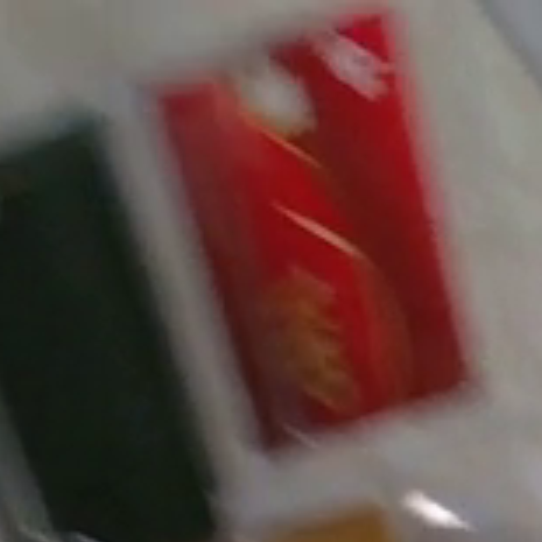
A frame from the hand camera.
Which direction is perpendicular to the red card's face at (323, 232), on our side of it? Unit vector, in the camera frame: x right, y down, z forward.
x=-0.03, y=0.10, z=-0.99
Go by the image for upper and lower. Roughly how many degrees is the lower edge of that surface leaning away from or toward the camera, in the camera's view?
4° away
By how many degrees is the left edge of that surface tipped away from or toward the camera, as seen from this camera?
0°
